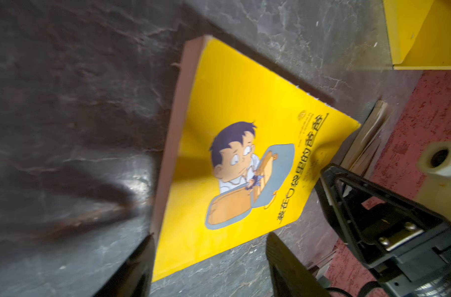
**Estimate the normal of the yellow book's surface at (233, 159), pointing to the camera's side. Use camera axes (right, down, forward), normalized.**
x=0.59, y=0.39, z=-0.70

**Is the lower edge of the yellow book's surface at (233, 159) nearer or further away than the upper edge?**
Further away

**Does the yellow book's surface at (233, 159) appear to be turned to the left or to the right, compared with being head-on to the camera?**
Right

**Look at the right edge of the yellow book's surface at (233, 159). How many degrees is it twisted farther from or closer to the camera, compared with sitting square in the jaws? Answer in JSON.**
{"direction": "farther", "degrees": 31}

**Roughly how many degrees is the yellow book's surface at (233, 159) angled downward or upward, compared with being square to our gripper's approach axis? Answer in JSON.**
{"direction": "none", "degrees": 0}

